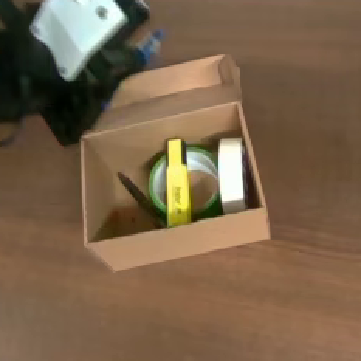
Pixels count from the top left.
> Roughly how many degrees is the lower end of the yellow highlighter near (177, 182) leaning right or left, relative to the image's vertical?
right by 3°
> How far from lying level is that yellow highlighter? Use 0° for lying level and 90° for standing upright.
9°
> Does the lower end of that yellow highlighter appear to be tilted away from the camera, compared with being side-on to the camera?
no
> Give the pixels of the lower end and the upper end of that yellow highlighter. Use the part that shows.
(179, 226) and (175, 139)
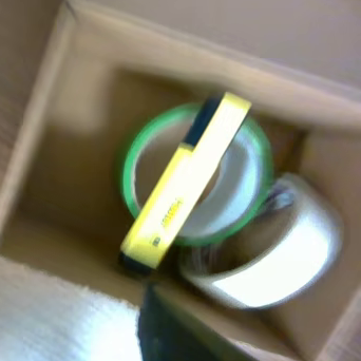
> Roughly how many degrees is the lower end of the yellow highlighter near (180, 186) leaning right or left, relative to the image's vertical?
left by 31°
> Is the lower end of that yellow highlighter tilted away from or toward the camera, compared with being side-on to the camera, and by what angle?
away by 5°
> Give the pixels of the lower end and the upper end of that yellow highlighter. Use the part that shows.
(130, 269) and (234, 94)
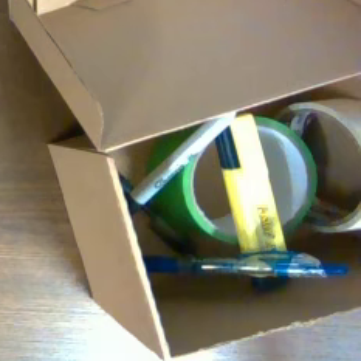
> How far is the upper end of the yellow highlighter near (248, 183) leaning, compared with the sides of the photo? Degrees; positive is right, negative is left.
-13
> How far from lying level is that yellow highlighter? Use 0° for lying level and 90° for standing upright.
3°
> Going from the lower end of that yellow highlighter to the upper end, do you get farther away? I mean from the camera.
no
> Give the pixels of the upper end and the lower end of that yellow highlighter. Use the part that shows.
(233, 116) and (265, 252)
